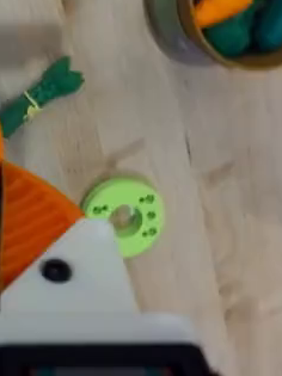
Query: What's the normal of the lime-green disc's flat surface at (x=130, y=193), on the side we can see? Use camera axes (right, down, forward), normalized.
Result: (0.40, 0.32, -0.86)
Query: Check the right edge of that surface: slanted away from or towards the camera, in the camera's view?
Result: Away from the camera
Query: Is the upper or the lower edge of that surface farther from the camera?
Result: The lower edge
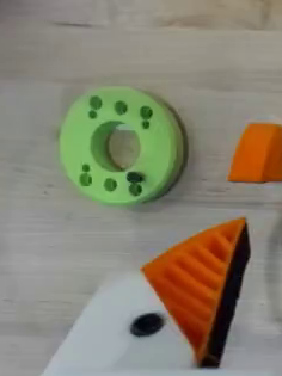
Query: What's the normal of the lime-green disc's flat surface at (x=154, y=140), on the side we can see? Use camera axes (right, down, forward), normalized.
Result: (-0.45, 0.05, -0.89)
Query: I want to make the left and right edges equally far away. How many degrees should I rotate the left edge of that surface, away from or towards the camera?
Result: Turn it towards the camera by 25°
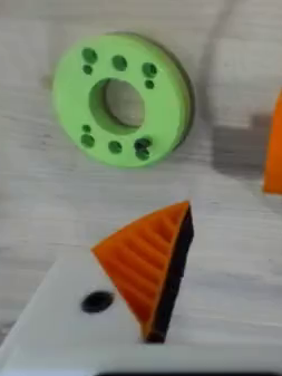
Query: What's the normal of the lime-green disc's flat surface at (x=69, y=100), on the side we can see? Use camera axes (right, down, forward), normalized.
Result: (-0.36, 0.40, -0.84)
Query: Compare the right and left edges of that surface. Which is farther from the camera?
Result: The left edge
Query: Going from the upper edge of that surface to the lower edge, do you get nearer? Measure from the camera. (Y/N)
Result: N
